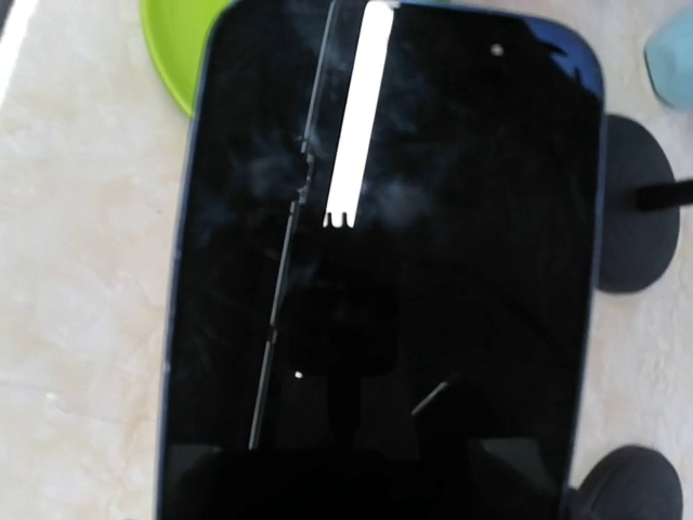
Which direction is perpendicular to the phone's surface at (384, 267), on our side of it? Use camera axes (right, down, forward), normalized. [0.14, -0.02, -0.99]
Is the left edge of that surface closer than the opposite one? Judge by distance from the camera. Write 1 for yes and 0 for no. 1
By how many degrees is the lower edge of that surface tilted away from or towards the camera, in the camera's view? Towards by 1 degree.
